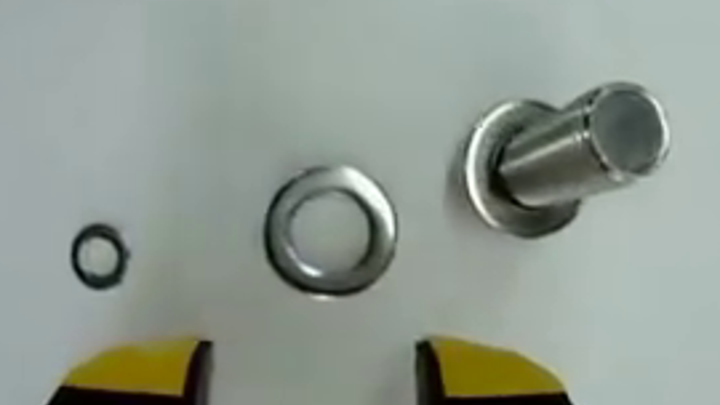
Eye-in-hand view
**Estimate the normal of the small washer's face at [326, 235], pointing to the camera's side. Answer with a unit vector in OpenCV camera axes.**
x=0.05, y=-0.06, z=-1.00

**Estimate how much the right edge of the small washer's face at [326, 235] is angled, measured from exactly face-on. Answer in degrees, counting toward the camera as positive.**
0

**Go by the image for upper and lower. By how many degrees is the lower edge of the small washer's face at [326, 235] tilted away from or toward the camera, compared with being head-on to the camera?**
0 deg

